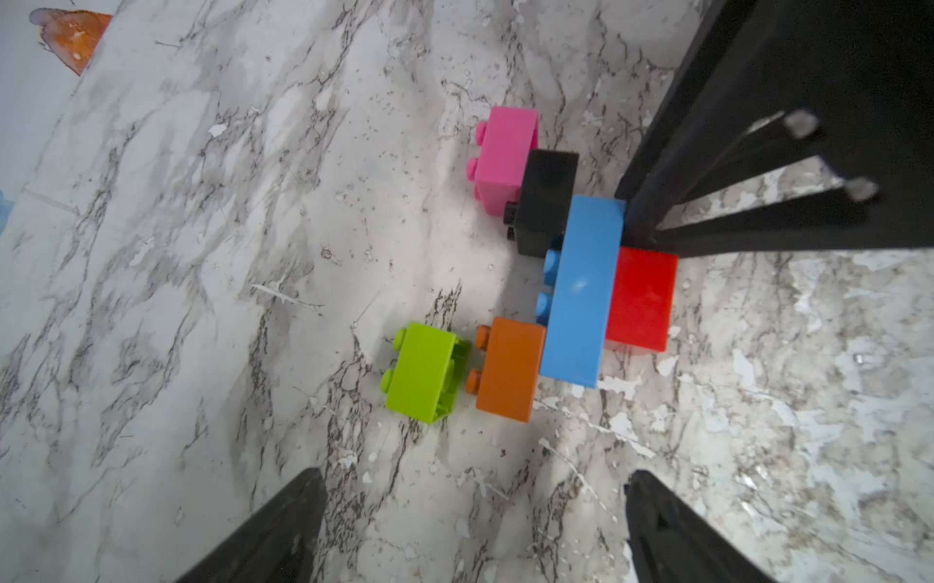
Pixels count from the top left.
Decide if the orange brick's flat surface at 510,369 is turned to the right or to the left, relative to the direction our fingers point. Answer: left
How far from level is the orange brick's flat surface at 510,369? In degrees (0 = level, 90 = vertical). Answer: 3°
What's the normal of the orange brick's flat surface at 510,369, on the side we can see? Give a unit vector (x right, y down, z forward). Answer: (-0.22, -0.16, -0.96)
